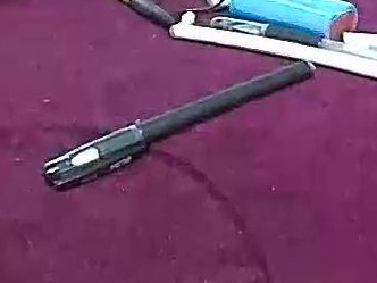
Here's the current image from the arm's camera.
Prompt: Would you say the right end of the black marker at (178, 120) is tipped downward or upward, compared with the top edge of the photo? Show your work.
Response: Ends: right (311, 64); left (45, 181)
Result: up

